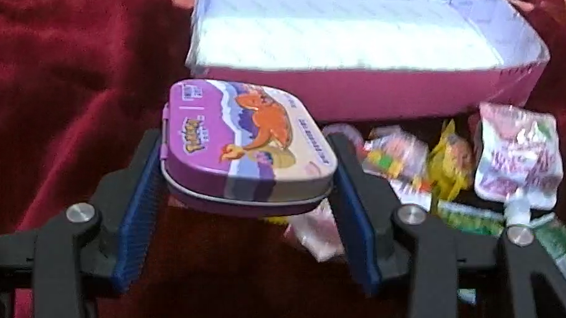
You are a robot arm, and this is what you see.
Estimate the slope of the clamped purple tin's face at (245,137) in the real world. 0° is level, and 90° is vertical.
14 degrees
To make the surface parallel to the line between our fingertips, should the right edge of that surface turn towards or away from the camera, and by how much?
turn it towards the camera by 7 degrees
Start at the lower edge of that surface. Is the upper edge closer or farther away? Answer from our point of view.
farther away
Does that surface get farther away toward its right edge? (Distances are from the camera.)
yes
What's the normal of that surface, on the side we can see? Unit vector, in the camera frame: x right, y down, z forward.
[0.20, -0.74, -0.64]
